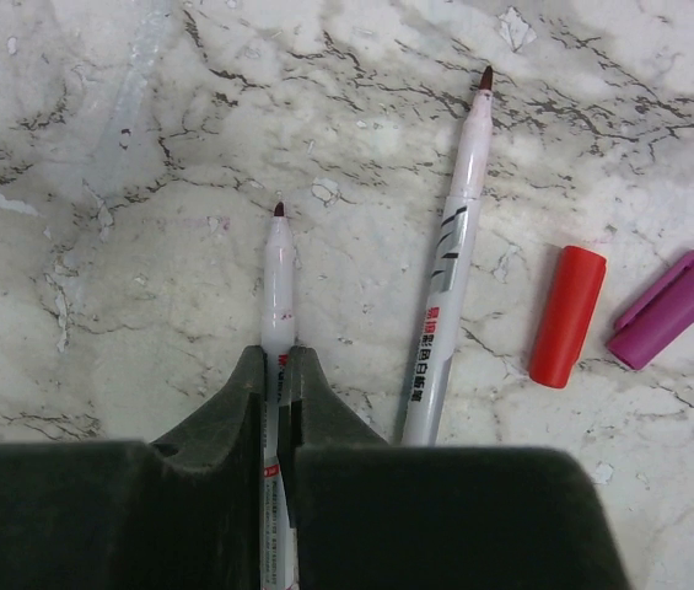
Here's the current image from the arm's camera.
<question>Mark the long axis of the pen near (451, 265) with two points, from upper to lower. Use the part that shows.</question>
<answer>(488, 66) and (416, 447)</answer>
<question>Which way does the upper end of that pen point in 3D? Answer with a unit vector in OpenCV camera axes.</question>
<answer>x=0.15, y=-0.98, z=-0.14</answer>
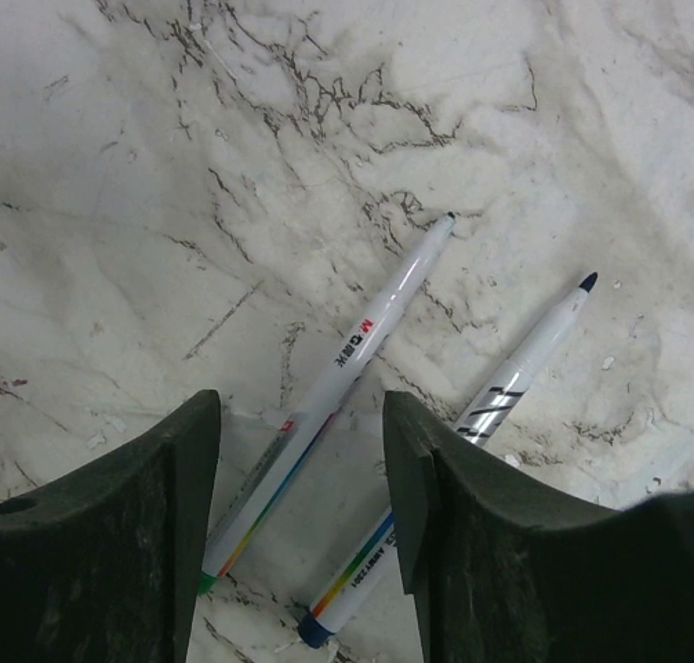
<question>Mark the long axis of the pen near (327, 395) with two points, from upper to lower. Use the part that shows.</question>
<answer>(452, 214) and (192, 588)</answer>
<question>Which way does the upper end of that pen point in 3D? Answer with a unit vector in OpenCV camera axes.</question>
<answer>x=0.57, y=-0.82, z=0.05</answer>
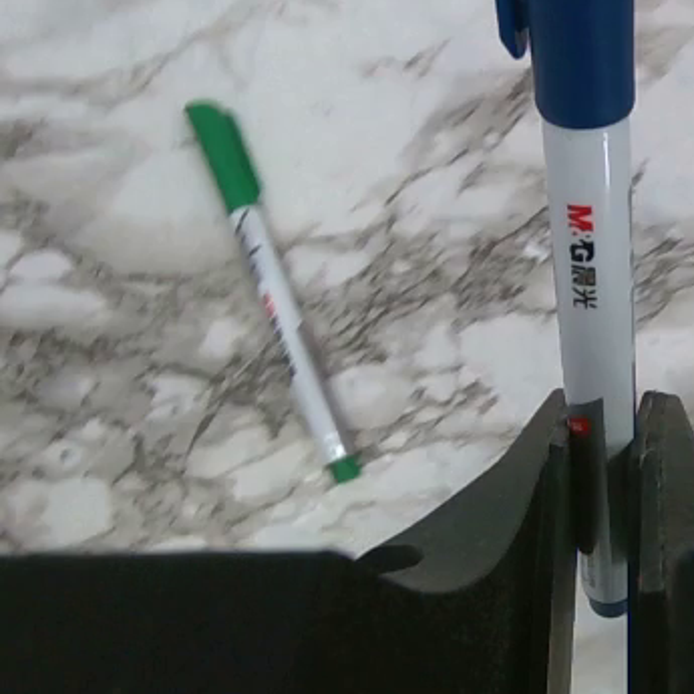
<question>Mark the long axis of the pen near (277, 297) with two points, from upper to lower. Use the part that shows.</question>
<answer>(206, 100) and (343, 481)</answer>
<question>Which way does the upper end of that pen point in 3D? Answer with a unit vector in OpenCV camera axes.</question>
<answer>x=-0.33, y=-0.93, z=0.17</answer>
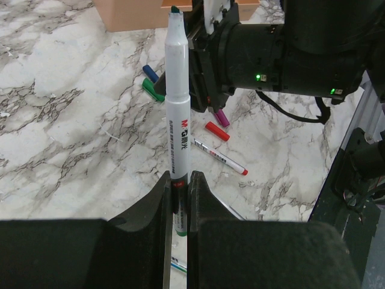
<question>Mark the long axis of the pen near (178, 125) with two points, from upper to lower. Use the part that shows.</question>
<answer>(175, 6) and (181, 235)</answer>
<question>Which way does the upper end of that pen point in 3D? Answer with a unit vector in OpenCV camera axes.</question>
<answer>x=0.01, y=-0.80, z=-0.60</answer>
